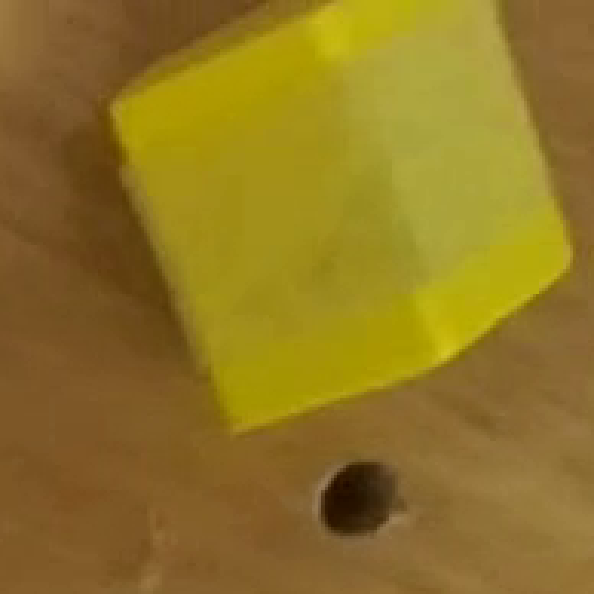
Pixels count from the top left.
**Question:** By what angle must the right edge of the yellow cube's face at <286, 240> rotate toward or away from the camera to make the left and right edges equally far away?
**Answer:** Turn it 20 degrees away from the camera

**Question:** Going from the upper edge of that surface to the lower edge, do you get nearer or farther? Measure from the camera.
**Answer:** Farther

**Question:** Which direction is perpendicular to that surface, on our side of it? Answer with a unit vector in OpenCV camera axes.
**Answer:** x=-0.33, y=0.27, z=-0.90

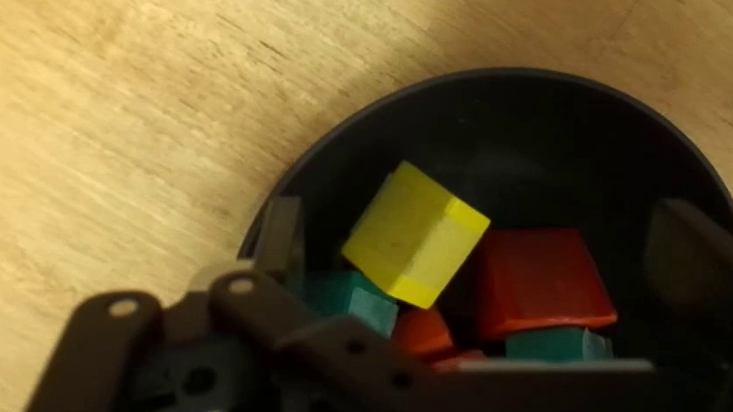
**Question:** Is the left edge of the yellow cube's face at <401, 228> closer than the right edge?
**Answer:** No

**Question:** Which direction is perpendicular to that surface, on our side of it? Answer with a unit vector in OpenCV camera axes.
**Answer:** x=-0.47, y=-0.13, z=-0.87

